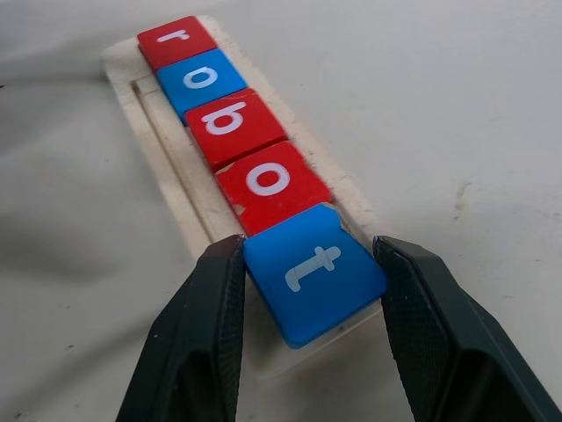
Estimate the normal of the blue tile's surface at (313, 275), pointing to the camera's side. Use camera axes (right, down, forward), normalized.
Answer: x=-0.03, y=-0.58, z=-0.82
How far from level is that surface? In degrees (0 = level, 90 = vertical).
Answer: 5 deg.
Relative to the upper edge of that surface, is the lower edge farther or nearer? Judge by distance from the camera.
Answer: Nearer.
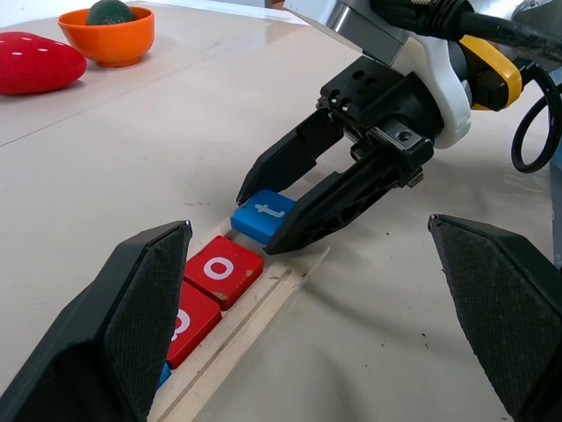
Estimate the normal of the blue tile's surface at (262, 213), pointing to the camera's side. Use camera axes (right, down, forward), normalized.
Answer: x=-0.06, y=-0.73, z=-0.68
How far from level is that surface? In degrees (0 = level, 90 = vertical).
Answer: 4 deg.
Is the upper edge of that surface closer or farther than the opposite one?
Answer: Farther.
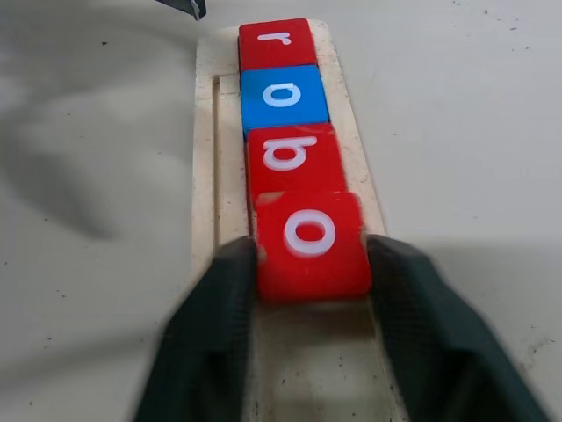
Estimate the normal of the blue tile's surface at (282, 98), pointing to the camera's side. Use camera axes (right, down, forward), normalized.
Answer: x=-0.04, y=-0.47, z=-0.88
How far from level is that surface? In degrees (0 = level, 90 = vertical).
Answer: 1 deg.
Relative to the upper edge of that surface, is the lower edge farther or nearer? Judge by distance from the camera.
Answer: Nearer.
